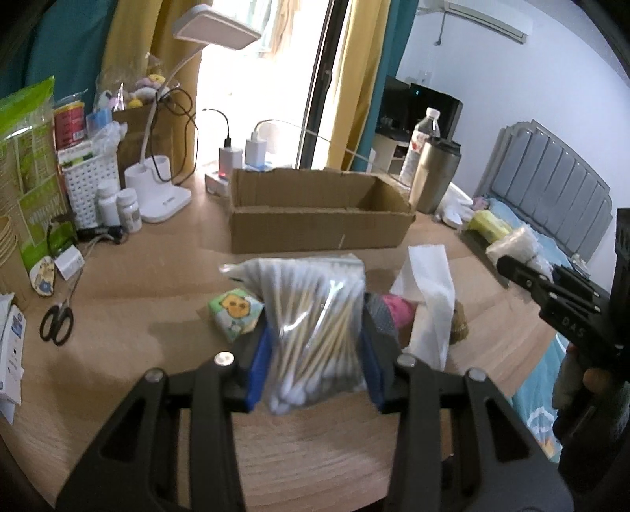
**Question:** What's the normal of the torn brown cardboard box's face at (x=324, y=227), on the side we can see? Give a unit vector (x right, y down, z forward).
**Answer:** [0.23, 0.77, -0.59]

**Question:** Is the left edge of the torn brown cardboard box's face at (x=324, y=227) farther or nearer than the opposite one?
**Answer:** Nearer

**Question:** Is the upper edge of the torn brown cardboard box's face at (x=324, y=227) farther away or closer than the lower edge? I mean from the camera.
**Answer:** Closer

